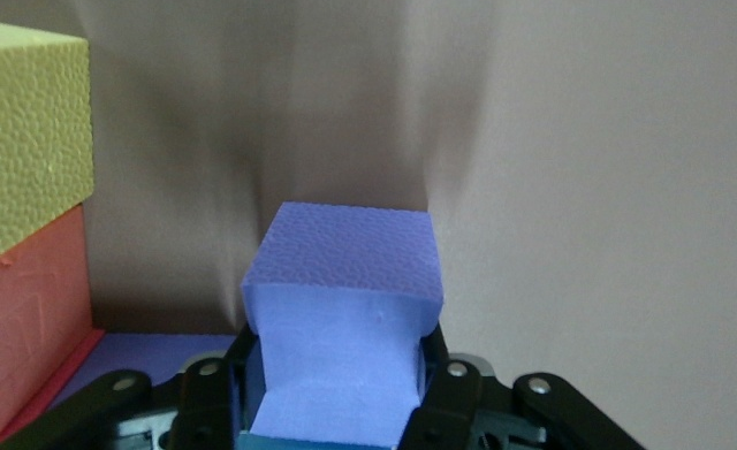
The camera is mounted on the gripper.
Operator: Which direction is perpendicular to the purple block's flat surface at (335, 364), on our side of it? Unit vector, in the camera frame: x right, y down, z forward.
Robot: [-0.02, 0.50, -0.86]
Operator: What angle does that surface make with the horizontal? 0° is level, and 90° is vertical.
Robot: 5 deg
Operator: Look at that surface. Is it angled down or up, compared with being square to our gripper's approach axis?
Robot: down
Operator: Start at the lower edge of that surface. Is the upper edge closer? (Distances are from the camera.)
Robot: yes
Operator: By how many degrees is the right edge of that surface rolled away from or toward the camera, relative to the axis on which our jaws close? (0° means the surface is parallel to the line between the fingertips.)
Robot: toward by 1 deg
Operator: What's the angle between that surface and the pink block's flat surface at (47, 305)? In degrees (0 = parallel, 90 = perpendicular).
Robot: 88 deg
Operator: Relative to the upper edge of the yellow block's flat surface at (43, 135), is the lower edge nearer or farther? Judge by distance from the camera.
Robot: farther
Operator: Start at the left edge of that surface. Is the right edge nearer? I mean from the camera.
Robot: no
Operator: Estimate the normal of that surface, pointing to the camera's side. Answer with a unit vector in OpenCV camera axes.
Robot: [0.99, 0.14, 0.08]
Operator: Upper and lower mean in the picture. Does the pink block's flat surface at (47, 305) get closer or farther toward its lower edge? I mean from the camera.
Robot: farther
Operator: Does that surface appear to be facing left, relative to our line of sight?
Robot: no
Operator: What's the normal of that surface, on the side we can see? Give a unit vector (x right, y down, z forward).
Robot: [0.99, 0.11, 0.08]
